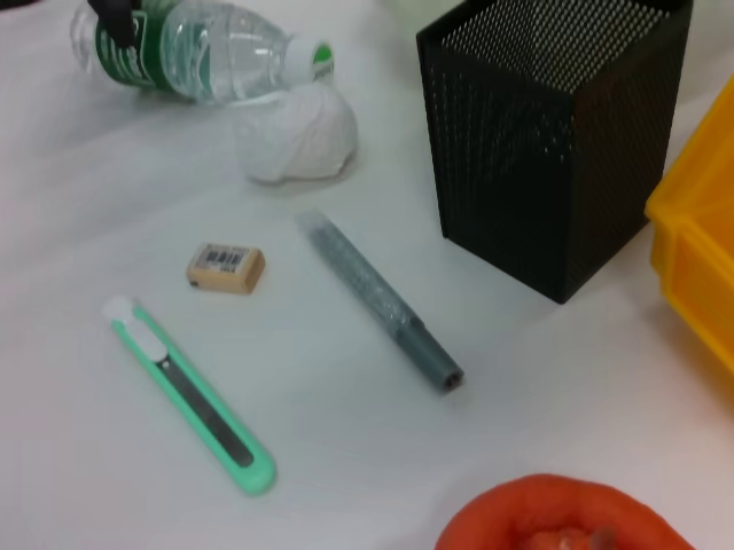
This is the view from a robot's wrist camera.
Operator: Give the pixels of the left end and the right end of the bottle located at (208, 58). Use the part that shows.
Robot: (72, 59) and (333, 57)
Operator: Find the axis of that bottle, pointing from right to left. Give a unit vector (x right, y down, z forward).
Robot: x=-0.97, y=-0.06, z=0.25
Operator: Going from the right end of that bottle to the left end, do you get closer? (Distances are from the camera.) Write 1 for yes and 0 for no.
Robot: 0
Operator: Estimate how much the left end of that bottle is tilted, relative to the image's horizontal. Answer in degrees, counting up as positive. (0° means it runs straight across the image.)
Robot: -1
